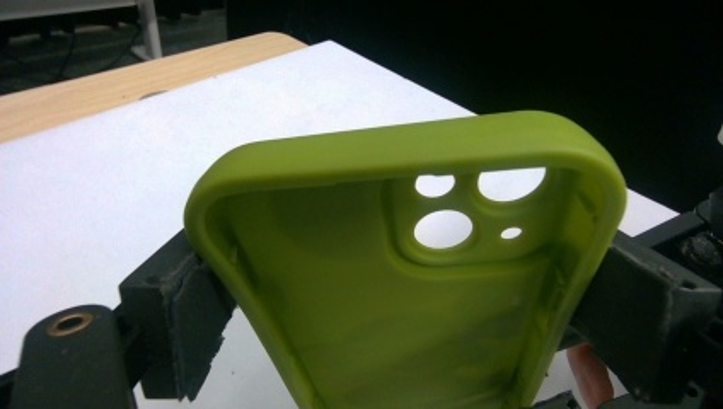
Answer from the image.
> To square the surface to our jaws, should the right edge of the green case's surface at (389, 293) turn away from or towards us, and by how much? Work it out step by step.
Normal (right, down, forward): [0.04, 0.52, -0.85]
Line between the fingertips: [1.00, 0.01, 0.00]
Result: Turn it 3° towards us
